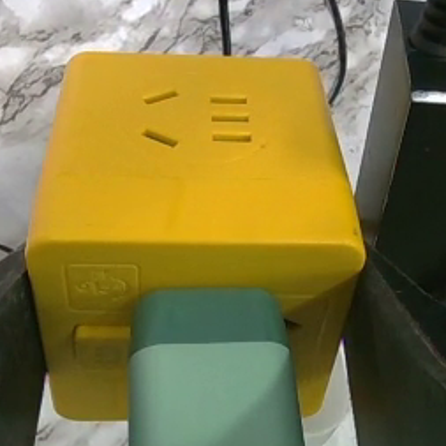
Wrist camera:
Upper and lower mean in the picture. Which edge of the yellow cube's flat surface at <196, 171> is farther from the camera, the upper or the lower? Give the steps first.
Normal (right, down, forward): [0.06, -0.68, -0.73]
Result: the upper edge
